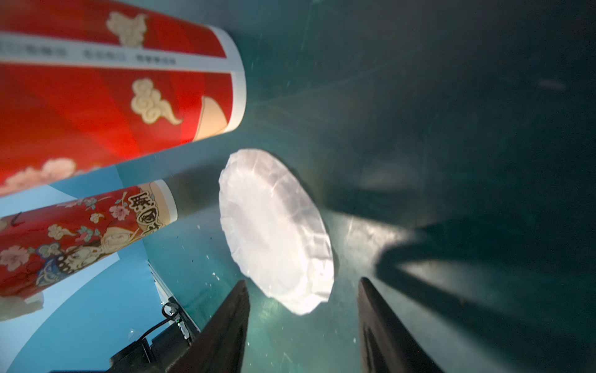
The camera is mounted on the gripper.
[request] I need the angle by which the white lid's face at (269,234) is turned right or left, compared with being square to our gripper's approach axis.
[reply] 40° left
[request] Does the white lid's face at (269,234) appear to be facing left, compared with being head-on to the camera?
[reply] yes
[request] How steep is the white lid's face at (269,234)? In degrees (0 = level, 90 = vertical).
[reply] 1°
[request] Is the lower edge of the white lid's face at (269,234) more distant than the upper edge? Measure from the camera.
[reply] yes
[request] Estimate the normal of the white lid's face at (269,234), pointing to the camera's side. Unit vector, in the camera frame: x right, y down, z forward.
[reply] x=-0.64, y=0.30, z=-0.71
